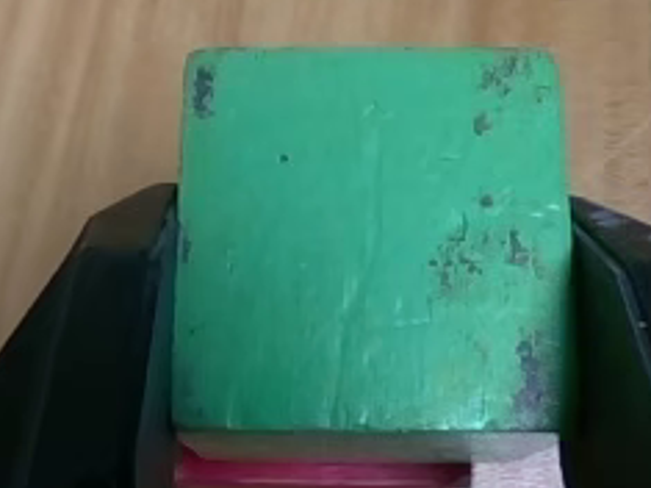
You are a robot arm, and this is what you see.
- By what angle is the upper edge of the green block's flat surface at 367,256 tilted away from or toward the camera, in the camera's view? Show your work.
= Normal (right, down, forward): [0.02, -0.24, -0.97]
Result: 13° away
